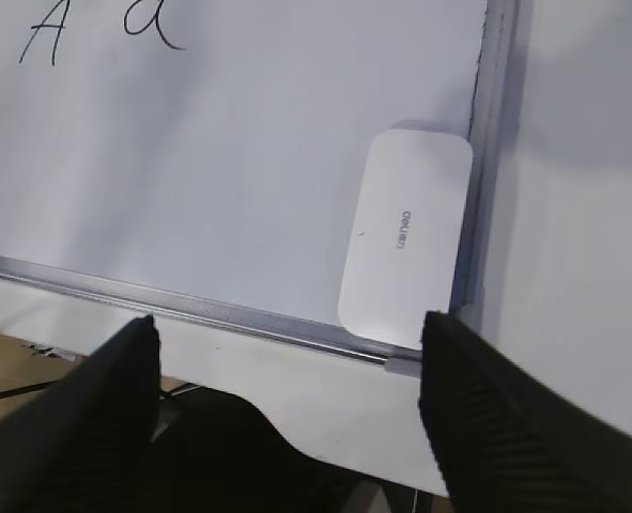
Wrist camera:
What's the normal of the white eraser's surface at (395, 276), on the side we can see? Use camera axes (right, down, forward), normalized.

(-0.22, -0.18, -0.96)

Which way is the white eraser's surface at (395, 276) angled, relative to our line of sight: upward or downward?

Upward.

